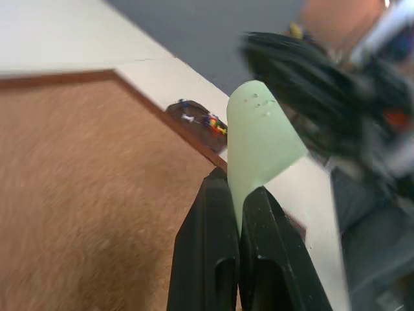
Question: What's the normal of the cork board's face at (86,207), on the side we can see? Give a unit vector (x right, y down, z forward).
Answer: (0.53, -0.69, -0.49)

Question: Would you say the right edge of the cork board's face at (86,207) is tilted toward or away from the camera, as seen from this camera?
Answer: Away from the camera

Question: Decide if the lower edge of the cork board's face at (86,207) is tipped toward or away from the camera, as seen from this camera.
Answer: Toward the camera

